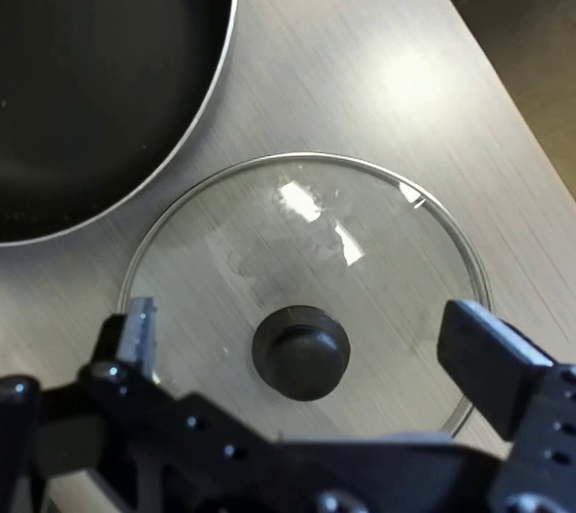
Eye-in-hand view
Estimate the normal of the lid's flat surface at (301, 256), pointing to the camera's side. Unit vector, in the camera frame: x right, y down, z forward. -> [0.04, 0.18, -0.98]
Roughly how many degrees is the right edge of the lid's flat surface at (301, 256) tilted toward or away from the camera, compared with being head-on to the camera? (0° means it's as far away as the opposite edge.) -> 4 degrees away from the camera
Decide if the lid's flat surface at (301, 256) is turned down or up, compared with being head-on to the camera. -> down
